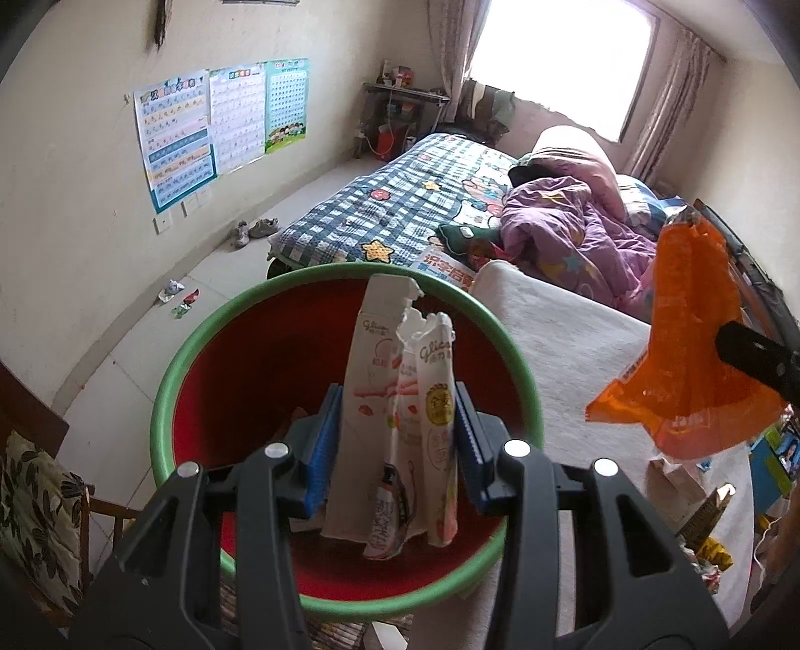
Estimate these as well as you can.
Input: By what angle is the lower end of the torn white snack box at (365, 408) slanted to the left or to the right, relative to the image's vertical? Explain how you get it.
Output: Ends: lower (346, 542); upper (387, 273)
Result: 9 degrees left
